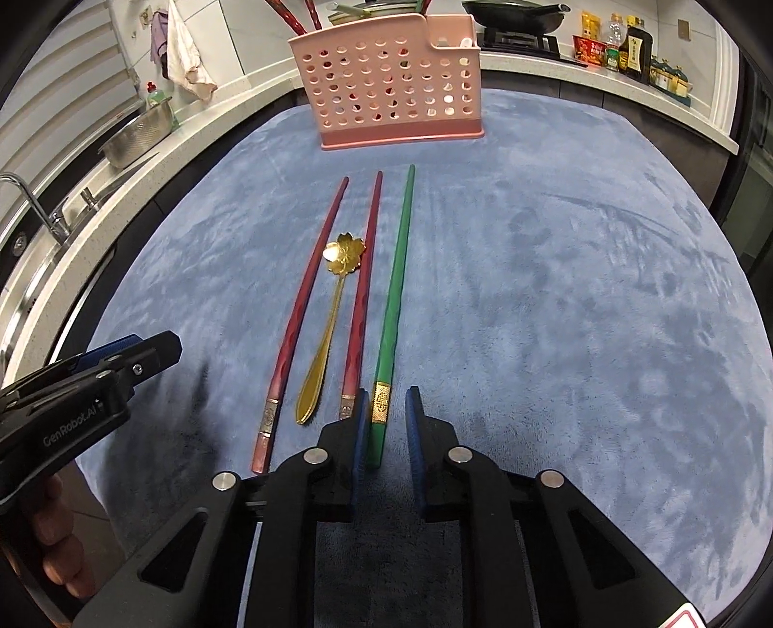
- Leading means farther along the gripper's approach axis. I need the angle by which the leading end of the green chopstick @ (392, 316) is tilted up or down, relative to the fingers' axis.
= Up by 44 degrees.
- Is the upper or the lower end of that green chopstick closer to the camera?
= Lower.
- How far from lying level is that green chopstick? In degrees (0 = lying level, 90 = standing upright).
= 1 degree.
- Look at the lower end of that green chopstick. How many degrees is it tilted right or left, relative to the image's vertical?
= Left by 8 degrees.
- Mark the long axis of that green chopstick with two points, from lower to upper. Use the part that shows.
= (372, 468) and (412, 164)
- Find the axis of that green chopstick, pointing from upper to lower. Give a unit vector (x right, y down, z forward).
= [-0.12, 0.83, -0.55]
